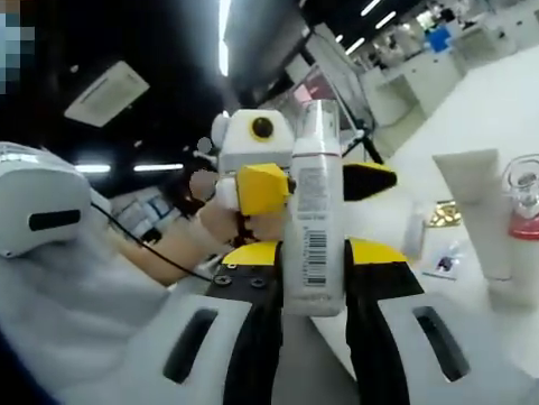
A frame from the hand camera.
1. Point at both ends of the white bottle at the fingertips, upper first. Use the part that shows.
(319, 100) and (311, 315)
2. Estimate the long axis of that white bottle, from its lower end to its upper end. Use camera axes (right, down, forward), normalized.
x=0.12, y=-0.95, z=0.29
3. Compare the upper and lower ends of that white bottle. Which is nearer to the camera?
lower
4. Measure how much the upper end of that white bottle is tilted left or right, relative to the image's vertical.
right by 2°
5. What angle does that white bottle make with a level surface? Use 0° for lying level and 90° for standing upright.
37°
